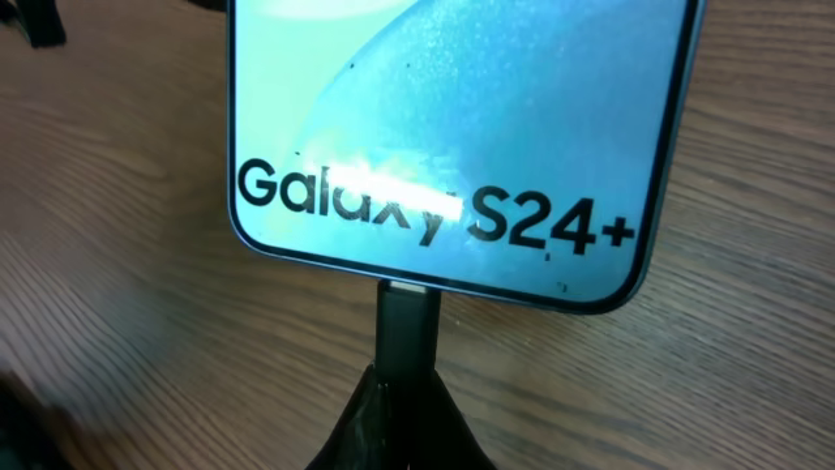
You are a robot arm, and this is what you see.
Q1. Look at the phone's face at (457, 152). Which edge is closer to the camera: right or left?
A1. Right

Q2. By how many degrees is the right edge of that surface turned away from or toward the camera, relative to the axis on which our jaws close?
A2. Toward by 14°

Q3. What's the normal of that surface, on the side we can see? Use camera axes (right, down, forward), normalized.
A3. [-0.24, 0.17, -0.96]

